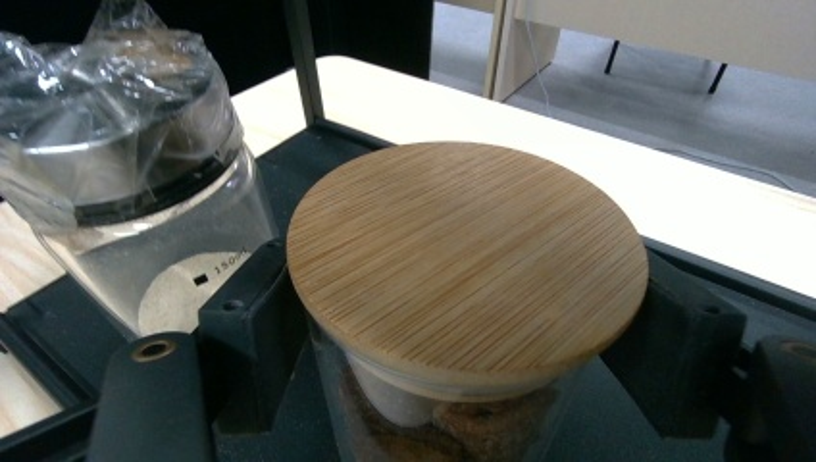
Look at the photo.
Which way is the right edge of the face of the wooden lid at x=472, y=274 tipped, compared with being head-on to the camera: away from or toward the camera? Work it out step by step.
Normal (right, down, forward): x=0.08, y=-0.70, z=-0.71
Result: away
